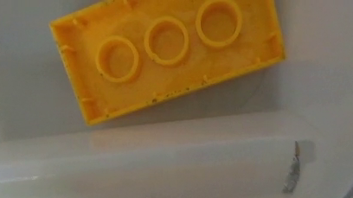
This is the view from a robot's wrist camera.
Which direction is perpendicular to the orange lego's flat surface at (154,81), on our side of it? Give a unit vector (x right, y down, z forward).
x=-0.10, y=0.02, z=-0.99

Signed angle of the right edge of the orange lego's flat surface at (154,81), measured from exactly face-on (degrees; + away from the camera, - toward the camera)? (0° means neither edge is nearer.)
-9

